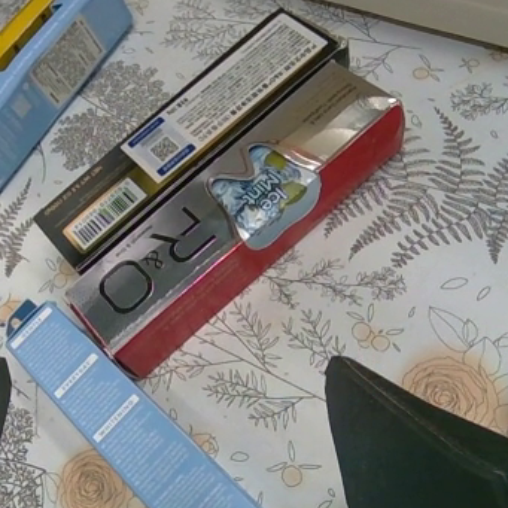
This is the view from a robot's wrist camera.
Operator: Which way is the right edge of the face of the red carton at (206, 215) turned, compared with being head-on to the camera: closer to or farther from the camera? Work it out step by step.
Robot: Normal (right, down, forward): (-0.16, -0.44, -0.88)
Result: closer
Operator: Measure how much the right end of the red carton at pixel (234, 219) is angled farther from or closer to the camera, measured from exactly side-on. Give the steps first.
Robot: Ends: right (381, 82); left (100, 343)
Axis, left to right (right, down, forward): (0.72, -0.67, 0.19)
Result: farther by 13°
